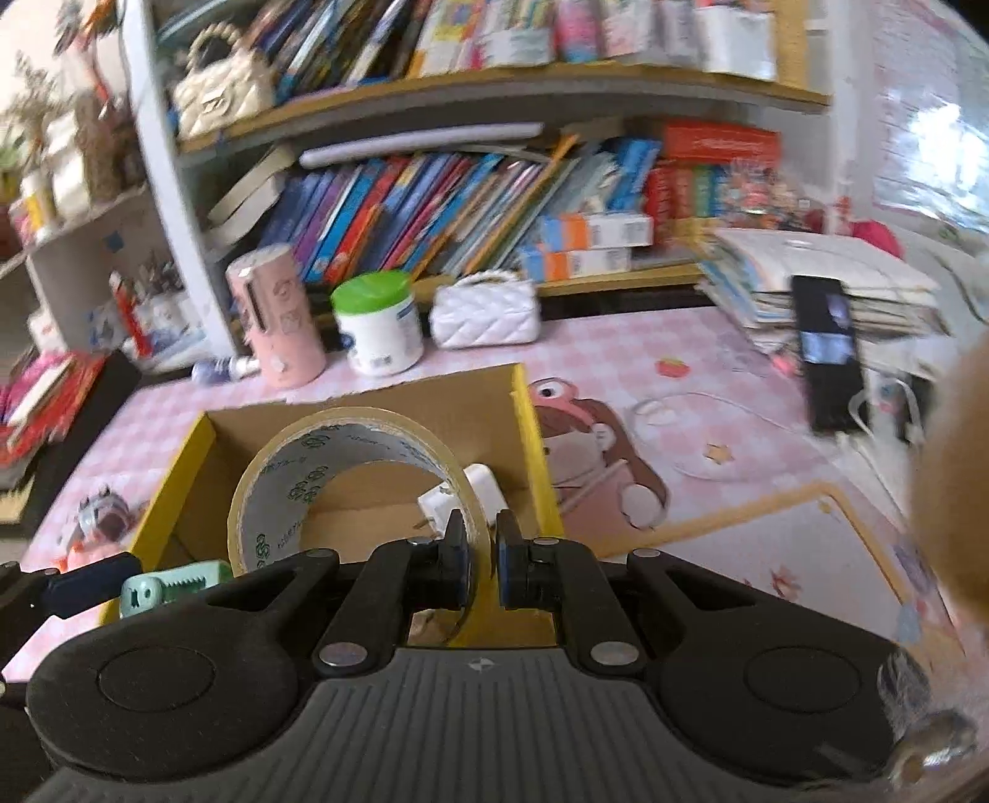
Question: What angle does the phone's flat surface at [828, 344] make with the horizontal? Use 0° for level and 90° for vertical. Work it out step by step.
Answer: Normal (right, down, forward): x=-0.22, y=-0.26, z=-0.94
Up: x=-0.10, y=-0.80, z=-0.59
Result: 38°.

